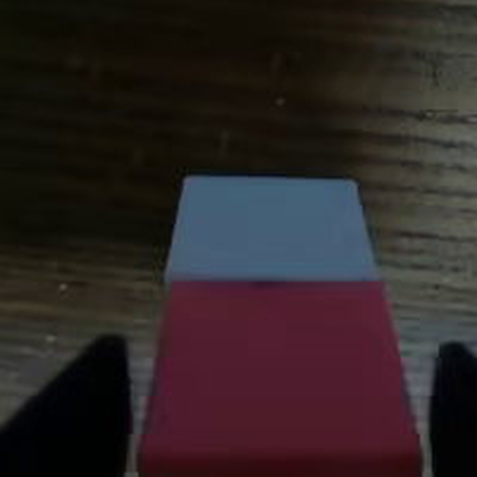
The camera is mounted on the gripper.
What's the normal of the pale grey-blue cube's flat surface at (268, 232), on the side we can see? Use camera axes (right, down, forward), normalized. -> [0.02, -0.88, -0.47]
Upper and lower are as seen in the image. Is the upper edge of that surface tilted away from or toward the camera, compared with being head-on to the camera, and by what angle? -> 63° away from the camera.
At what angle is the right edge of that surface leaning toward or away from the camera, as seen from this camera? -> 4° away from the camera.
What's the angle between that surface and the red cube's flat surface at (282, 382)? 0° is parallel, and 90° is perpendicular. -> 5°.
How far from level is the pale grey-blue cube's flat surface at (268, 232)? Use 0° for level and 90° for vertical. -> 88°.
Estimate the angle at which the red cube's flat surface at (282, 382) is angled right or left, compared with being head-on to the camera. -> 4° right.
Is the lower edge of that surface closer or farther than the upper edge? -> Closer.
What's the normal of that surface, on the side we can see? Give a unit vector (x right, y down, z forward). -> [0.02, -0.85, -0.53]
